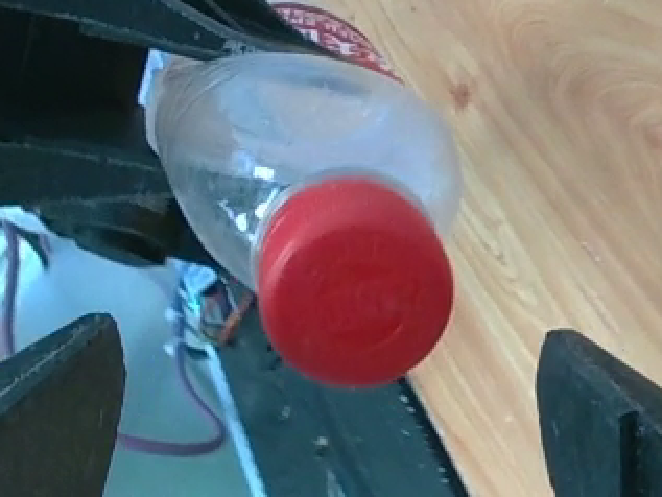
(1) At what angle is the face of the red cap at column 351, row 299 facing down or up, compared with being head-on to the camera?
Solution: Down by 19°.
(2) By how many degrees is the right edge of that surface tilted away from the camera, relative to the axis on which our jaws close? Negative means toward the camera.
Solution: 7
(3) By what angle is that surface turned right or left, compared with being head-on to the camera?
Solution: Right by 6°.
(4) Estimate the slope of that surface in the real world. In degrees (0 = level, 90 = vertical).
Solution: 62°.
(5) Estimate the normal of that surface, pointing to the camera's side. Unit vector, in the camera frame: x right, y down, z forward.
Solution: [0.07, 0.27, -0.96]
